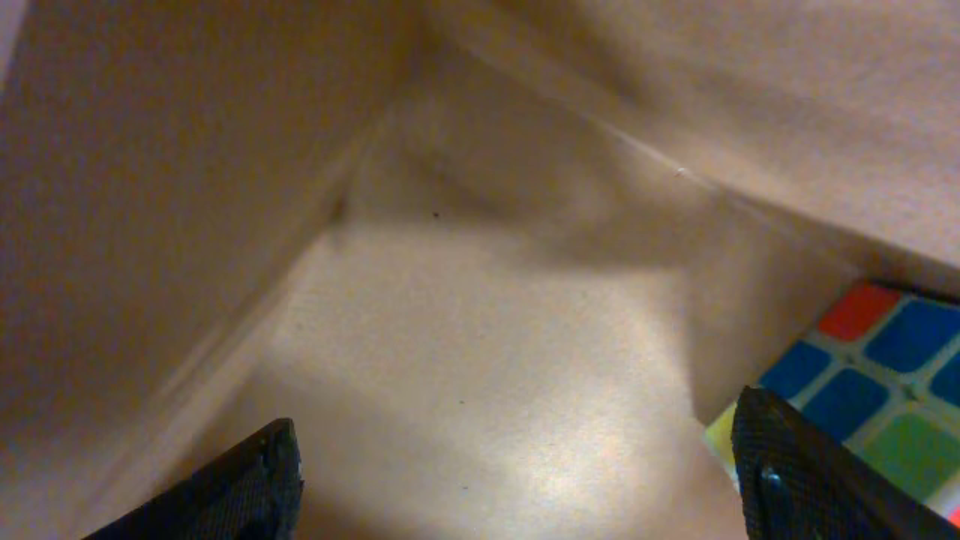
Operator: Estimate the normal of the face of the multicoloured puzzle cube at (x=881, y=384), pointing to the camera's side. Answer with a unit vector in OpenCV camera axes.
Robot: x=-0.72, y=-0.63, z=-0.31
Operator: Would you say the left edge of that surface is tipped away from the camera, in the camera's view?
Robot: Yes
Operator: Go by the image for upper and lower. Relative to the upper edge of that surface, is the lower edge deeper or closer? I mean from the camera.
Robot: Closer
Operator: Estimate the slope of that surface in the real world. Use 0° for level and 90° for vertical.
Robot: 76 deg
